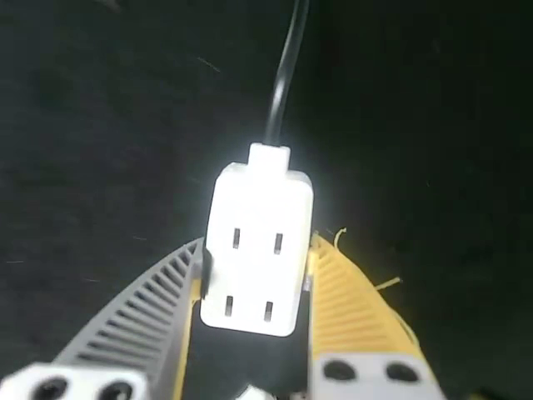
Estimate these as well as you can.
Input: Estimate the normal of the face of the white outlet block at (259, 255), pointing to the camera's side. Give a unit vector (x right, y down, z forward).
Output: (-0.03, 0.16, -0.99)
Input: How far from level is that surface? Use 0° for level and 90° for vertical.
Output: 20°
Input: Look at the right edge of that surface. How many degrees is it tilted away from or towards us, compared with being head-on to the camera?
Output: Towards us by 3°
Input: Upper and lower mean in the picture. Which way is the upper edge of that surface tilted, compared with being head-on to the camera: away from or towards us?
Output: Towards us
